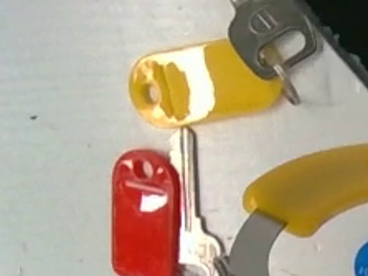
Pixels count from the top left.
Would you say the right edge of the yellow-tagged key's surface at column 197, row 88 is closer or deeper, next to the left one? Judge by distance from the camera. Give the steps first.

Normal (right, down, forward): [-0.45, 0.04, -0.89]
Result: closer

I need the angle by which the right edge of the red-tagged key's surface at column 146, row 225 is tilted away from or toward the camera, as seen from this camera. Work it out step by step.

Normal (right, down, forward): [-0.44, 0.03, -0.90]
Result: 29° toward

